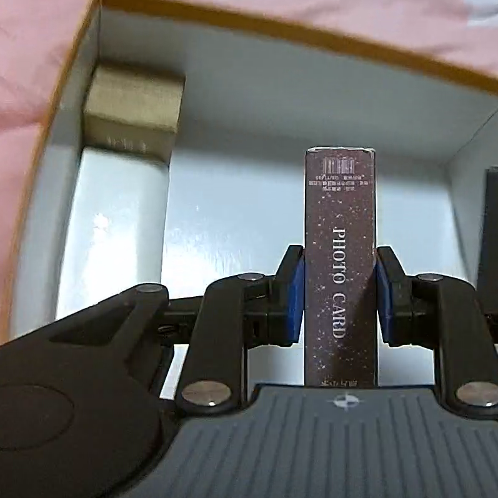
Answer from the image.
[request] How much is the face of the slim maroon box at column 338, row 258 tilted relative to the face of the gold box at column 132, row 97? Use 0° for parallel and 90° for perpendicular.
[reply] 27 degrees
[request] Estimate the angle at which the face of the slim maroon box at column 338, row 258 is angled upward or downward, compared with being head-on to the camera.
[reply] up by 6 degrees
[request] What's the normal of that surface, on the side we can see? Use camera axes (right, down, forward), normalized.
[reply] [-0.17, -0.13, -0.98]
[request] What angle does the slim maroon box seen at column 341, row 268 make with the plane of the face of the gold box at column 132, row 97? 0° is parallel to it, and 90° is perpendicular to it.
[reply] 13 degrees
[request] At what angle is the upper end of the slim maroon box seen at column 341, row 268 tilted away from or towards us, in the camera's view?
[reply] away by 6 degrees
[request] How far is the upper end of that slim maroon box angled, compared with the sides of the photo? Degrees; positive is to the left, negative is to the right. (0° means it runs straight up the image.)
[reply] -1
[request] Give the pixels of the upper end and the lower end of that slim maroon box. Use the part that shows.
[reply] column 344, row 147 and column 338, row 388
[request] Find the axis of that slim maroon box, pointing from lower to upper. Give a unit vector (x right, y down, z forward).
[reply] [0.07, -0.99, 0.13]
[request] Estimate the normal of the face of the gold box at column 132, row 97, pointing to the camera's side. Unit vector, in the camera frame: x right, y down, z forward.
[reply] [0.26, -0.33, -0.91]
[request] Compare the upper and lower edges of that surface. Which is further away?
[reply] upper
